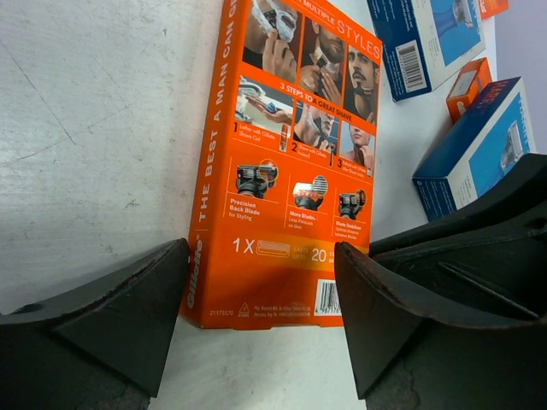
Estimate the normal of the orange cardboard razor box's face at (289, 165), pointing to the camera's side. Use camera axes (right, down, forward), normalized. x=0.57, y=-0.06, z=-0.82
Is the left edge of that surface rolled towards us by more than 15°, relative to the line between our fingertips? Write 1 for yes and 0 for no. 1
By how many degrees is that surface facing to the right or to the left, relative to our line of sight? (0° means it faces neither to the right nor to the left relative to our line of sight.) 38° right
